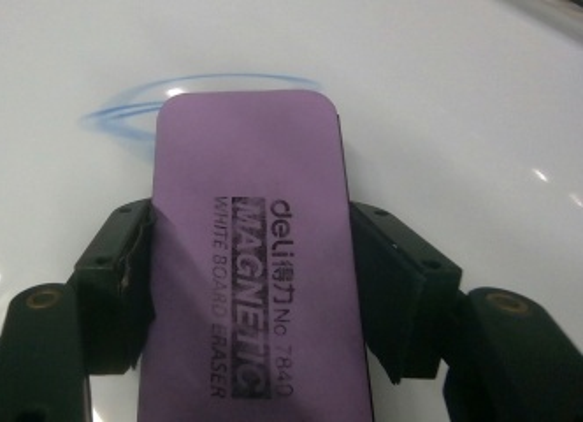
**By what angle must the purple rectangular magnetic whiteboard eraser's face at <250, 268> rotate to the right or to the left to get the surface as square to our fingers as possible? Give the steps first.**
Normal (right, down, forward): [0.13, -0.29, -0.95]
Fingers: [-0.20, -0.31, 0.93]
Result: Turn it right by 5°.

